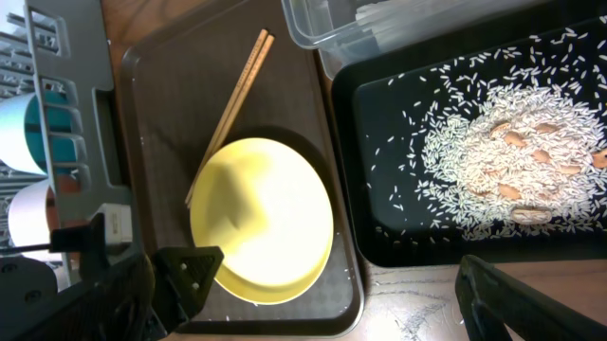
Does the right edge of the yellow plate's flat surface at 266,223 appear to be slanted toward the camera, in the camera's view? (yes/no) yes
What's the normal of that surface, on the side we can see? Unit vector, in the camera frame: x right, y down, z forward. x=-0.39, y=0.03, z=-0.92
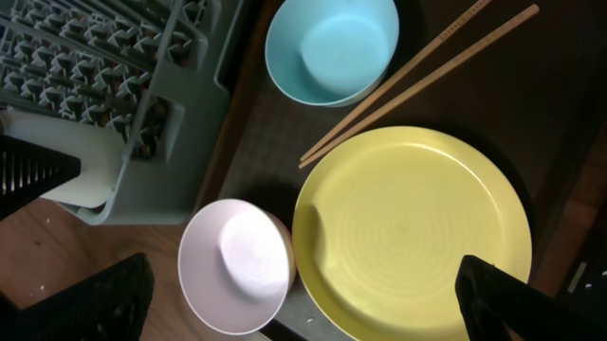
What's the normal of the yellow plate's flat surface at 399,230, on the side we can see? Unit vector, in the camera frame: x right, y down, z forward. x=-0.35, y=-0.09, z=-0.93
